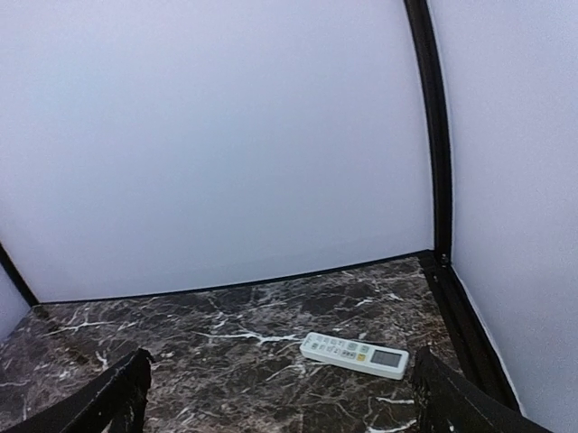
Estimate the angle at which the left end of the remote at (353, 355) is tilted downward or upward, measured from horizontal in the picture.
13° up.
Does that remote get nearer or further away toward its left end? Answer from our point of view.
Further away.
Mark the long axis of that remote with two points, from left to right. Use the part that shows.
(301, 342) and (406, 366)
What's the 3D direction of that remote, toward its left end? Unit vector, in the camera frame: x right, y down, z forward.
x=-0.84, y=-0.04, z=0.53
